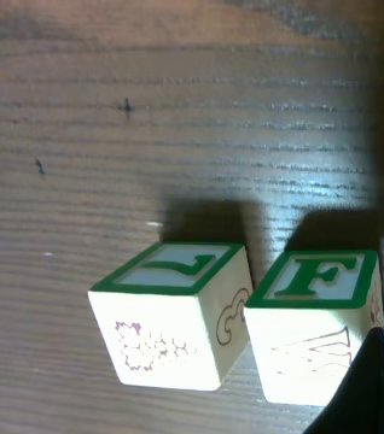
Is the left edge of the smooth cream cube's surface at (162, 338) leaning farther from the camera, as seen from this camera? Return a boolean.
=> True
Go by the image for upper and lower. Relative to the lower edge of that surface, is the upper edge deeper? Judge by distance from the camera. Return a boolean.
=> False
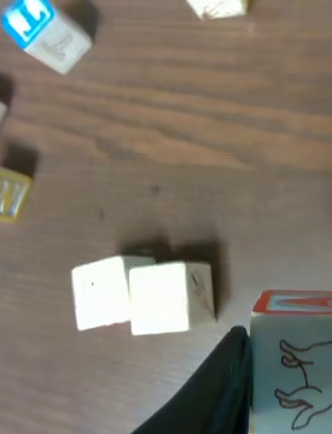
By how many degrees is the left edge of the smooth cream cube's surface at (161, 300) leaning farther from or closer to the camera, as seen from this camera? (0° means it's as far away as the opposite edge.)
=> Farther by 30°.
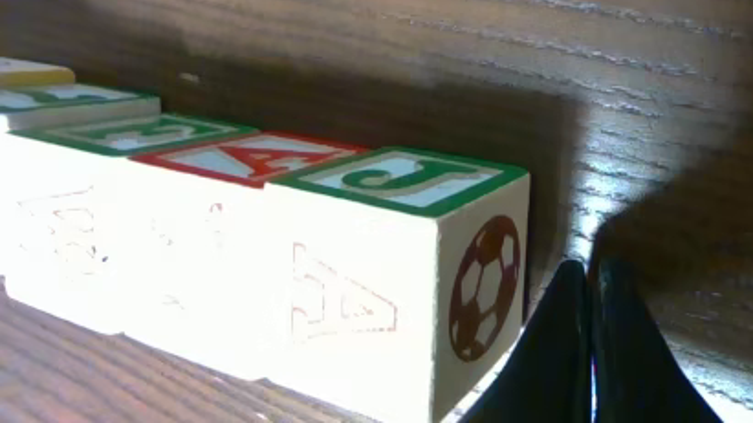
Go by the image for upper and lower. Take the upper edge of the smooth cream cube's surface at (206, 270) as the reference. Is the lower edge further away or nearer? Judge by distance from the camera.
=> Further away.
